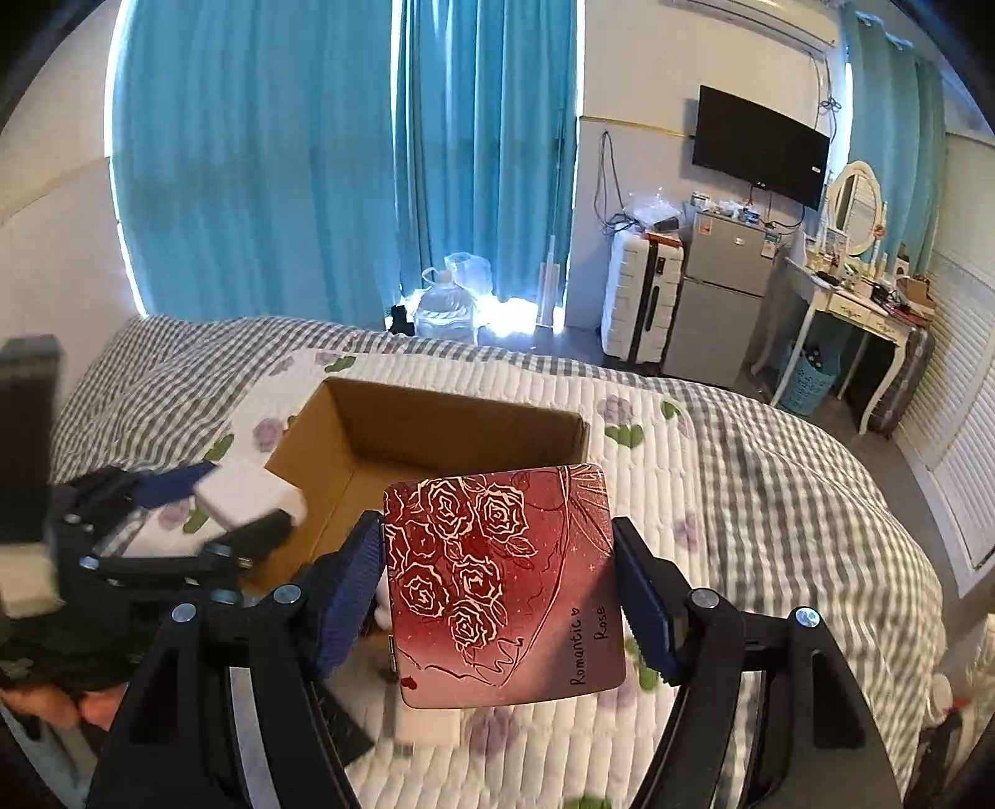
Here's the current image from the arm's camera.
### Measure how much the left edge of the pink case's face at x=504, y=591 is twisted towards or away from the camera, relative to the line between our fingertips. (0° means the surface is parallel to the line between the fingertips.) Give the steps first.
Normal (right, down, forward): (-0.04, -0.39, -0.92)
Line between the fingertips: (1.00, 0.00, 0.00)
Result: away from the camera by 3°

